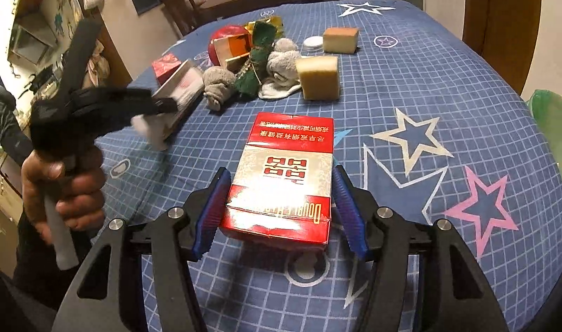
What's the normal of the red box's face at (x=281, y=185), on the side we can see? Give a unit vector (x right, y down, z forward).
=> x=-0.05, y=-0.57, z=-0.82
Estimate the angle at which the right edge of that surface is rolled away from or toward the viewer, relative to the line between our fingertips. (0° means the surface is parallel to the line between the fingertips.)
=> Toward the viewer by 3 degrees.
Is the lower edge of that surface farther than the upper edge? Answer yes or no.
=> No.
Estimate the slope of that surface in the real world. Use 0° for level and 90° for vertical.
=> 10 degrees.
